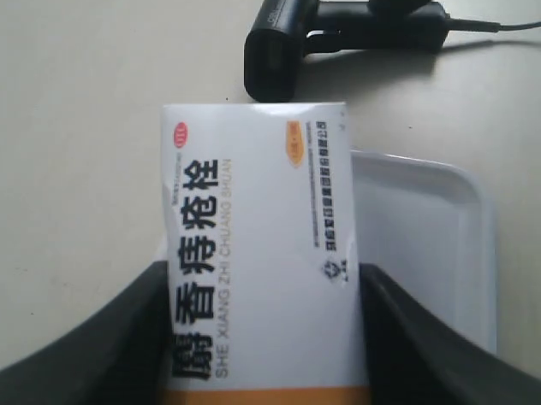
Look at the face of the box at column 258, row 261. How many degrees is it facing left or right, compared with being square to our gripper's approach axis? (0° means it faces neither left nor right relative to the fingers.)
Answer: Right by 3 degrees.
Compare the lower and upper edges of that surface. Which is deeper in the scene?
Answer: Upper.
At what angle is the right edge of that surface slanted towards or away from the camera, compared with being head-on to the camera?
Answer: Away by 1 degree.
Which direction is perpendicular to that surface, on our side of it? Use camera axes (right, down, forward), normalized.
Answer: x=0.05, y=-0.33, z=-0.94
